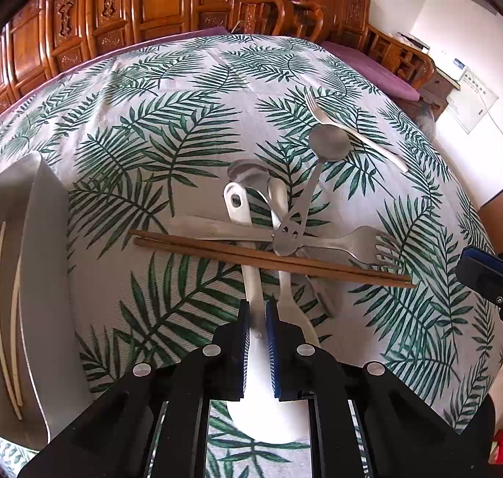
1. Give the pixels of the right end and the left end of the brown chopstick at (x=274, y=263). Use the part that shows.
(x=414, y=284) and (x=133, y=240)
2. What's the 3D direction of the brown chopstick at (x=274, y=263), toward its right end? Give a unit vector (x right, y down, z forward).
x=0.99, y=0.16, z=-0.02
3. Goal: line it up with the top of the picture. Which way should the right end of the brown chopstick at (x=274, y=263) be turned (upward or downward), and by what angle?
turn it up by 9 degrees
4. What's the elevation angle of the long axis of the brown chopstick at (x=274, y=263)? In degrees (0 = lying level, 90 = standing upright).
4 degrees
